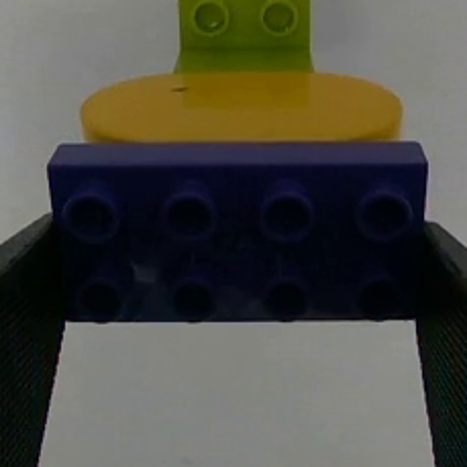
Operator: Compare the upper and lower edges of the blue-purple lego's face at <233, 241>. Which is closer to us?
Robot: upper
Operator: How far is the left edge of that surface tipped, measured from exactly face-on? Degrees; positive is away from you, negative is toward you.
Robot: 2
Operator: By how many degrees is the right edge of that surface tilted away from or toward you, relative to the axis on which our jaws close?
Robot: 1 degree away
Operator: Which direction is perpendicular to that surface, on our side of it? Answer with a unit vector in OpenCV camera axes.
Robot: (-0.03, 0.43, -0.90)
